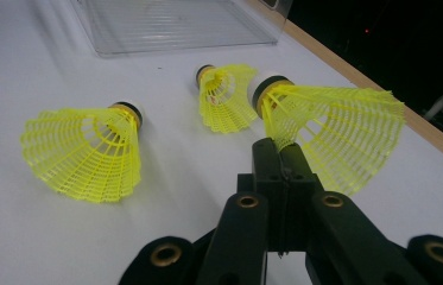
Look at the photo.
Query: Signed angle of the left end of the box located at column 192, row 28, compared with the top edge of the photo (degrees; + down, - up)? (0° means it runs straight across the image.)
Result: 2
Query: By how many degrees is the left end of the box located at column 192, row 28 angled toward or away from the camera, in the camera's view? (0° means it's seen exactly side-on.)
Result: 26° toward
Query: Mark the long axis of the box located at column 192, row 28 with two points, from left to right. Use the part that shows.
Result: column 79, row 32 and column 290, row 25
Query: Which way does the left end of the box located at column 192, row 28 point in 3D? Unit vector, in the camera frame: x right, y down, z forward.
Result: (-0.87, 0.26, -0.42)
